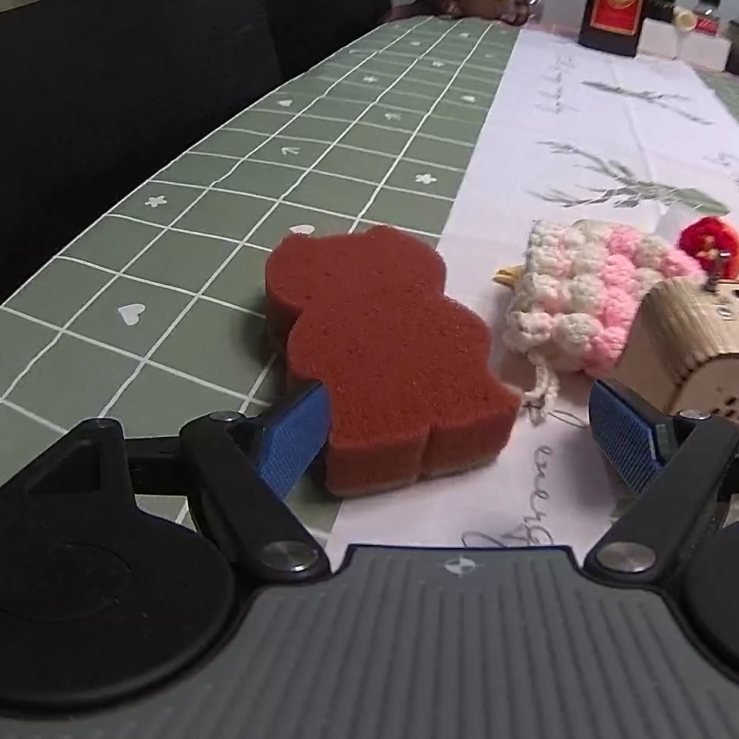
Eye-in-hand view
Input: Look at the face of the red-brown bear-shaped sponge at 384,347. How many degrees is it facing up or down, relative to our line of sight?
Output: Up by 46 degrees
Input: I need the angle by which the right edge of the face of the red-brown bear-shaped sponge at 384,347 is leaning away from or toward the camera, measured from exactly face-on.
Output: Away from the camera by 5 degrees
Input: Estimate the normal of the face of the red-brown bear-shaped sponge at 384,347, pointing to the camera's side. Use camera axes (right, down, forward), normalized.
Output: (0.04, -0.69, -0.72)
